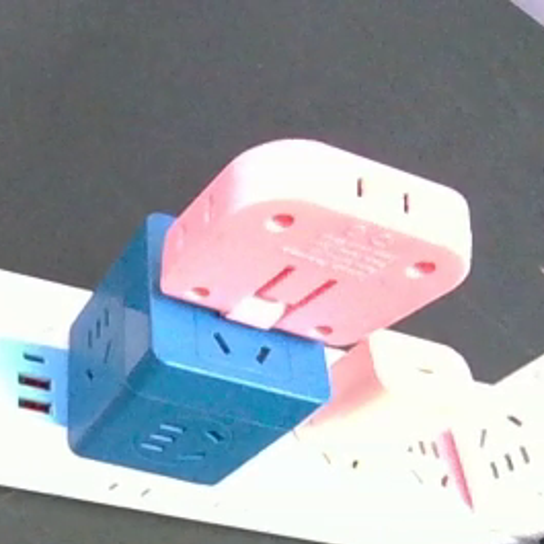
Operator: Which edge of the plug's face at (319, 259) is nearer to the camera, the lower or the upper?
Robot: upper
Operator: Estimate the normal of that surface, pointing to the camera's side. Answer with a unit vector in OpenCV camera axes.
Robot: [0.00, 0.81, -0.59]
